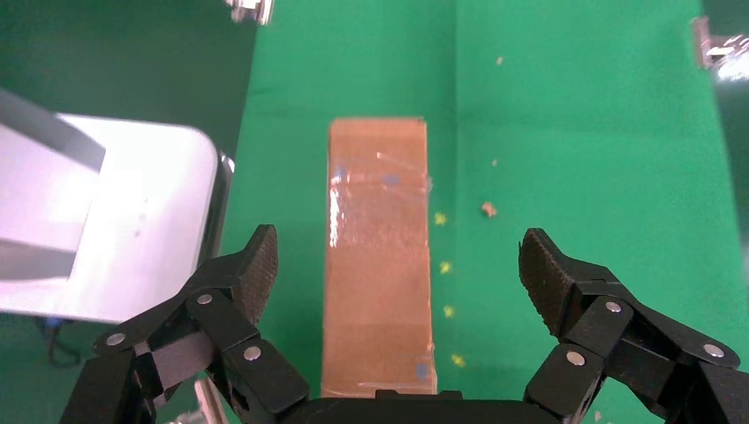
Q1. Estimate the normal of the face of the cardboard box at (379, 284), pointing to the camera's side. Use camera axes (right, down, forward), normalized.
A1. x=-0.03, y=-0.29, z=-0.96

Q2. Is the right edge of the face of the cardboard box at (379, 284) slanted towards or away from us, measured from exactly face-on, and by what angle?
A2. Towards us by 1 degree.

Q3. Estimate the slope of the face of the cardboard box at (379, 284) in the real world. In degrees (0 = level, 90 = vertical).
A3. 3 degrees.

